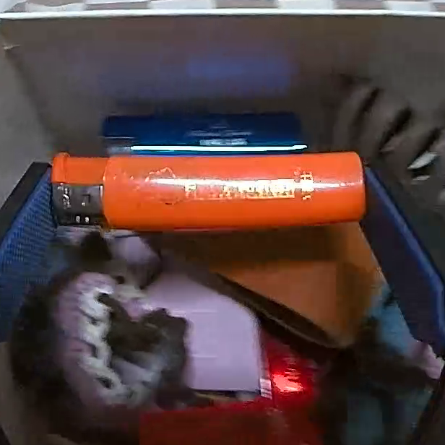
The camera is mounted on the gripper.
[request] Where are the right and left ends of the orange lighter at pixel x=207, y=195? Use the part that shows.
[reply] x=365, y=184 and x=49, y=193
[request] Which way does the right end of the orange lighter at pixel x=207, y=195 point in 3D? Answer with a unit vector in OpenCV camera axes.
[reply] [1.00, -0.04, 0.04]
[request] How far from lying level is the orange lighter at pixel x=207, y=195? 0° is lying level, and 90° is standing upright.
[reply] 6 deg
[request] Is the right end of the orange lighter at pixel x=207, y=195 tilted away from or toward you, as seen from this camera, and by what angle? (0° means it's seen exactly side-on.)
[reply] 0 deg
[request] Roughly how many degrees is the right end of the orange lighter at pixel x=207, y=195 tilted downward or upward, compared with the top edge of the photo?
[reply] Upward by 2 deg
